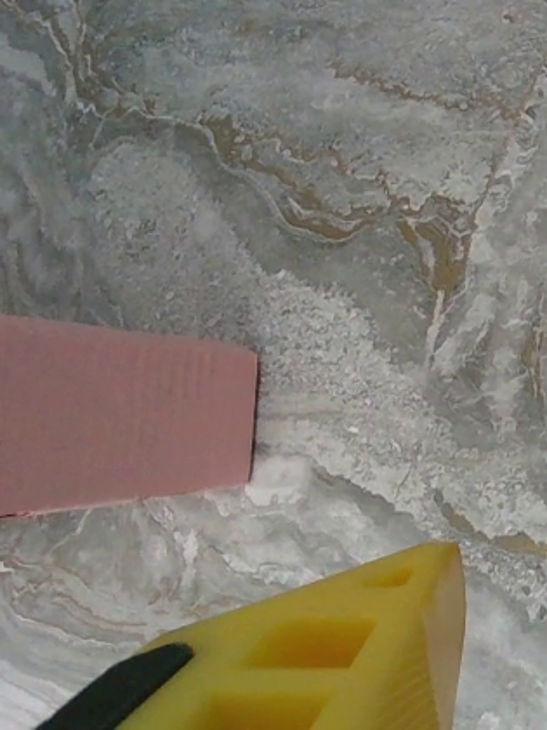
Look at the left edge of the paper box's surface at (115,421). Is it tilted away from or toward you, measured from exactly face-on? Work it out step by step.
Normal (right, down, forward): [0.76, 0.05, -0.65]
Result: Toward
